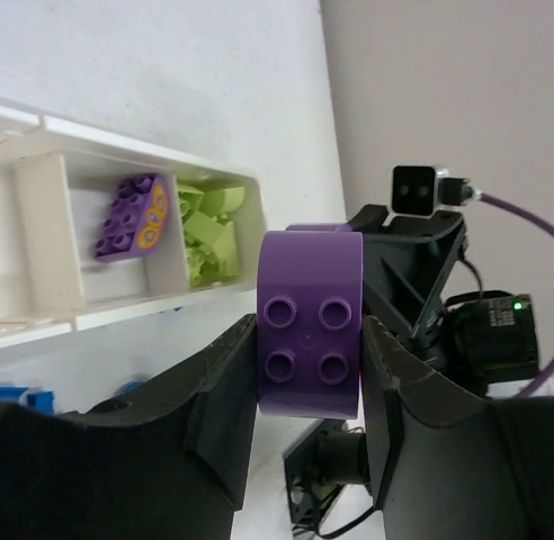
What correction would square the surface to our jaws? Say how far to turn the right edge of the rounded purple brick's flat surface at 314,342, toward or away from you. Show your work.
Normal (right, down, forward): x=-0.17, y=-0.01, z=-0.98
Line between the fingertips: x=0.99, y=-0.01, z=-0.13
Result: Turn it away from me by 2°.
